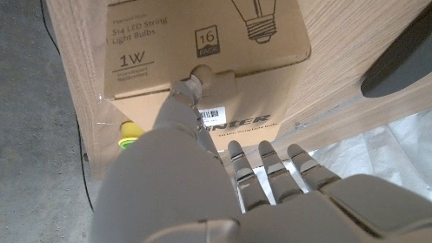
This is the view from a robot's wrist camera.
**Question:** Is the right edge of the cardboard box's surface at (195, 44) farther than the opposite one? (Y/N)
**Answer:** N

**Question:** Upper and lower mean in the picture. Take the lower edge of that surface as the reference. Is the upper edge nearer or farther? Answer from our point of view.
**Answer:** farther

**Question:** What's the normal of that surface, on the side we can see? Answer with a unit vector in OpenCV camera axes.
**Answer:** x=-0.12, y=-0.39, z=-0.91

